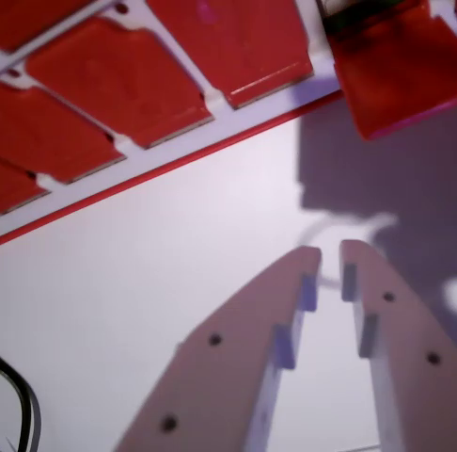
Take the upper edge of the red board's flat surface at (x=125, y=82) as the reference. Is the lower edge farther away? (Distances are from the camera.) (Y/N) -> Y
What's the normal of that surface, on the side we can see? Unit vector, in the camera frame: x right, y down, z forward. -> (0.16, 0.89, -0.44)
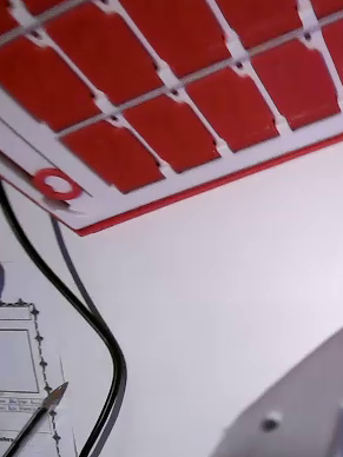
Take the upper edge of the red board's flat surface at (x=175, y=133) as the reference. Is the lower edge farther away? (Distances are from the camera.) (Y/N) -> Y
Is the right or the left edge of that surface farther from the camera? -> the left edge
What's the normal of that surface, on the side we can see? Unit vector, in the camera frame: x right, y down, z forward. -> (-0.15, 0.71, -0.69)
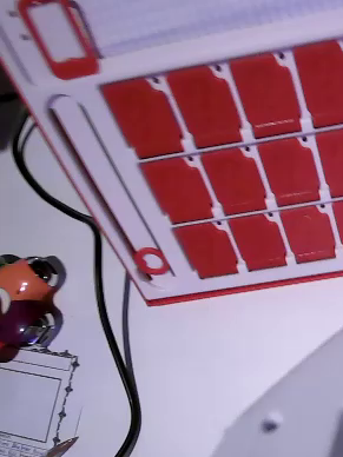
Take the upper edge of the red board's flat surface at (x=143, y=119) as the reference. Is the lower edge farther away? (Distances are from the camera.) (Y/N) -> Y
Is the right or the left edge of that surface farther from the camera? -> the left edge
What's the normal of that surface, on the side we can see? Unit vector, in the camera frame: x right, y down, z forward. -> (-0.34, 0.48, -0.81)
